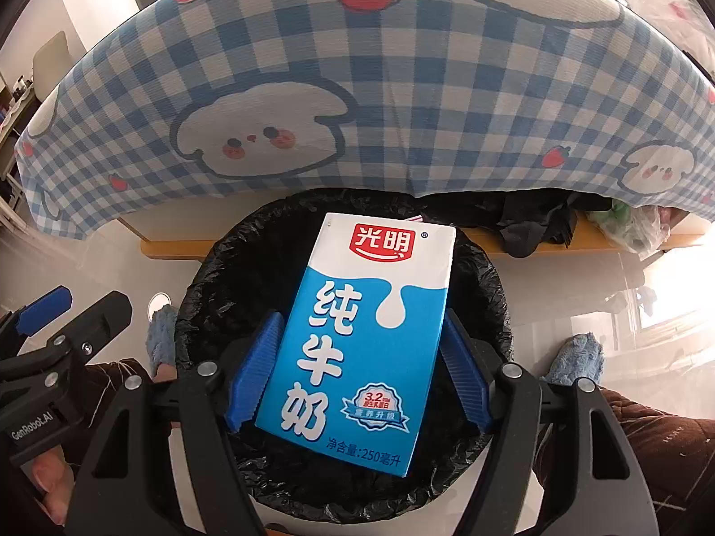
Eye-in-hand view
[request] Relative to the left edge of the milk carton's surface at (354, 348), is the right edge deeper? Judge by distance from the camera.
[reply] No.
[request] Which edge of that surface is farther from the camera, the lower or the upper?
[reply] The upper edge.
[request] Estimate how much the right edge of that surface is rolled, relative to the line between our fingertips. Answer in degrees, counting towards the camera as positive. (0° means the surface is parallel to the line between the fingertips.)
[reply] 8
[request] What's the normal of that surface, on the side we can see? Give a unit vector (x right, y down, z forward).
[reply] (-0.15, -0.46, -0.87)
